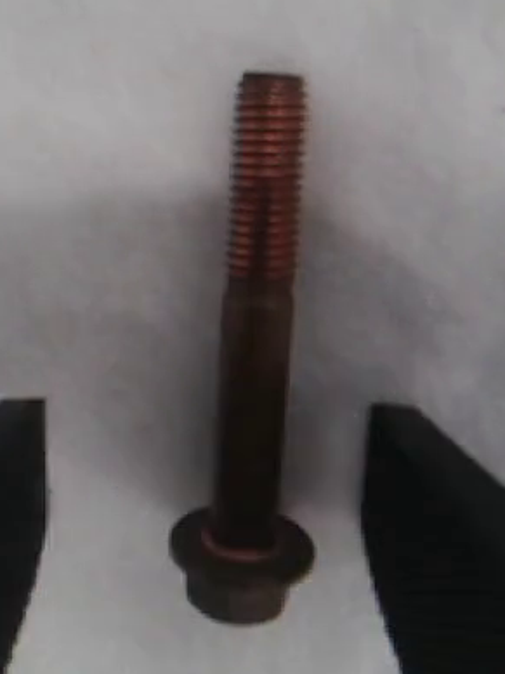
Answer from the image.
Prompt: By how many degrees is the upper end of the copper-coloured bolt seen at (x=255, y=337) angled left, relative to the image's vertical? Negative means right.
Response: -4

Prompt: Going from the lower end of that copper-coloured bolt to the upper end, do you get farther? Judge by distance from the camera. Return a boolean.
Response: False

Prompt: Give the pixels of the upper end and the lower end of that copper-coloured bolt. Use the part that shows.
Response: (x=272, y=73) and (x=236, y=623)

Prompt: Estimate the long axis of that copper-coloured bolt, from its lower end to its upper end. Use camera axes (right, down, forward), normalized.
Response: (0.07, -0.96, -0.27)

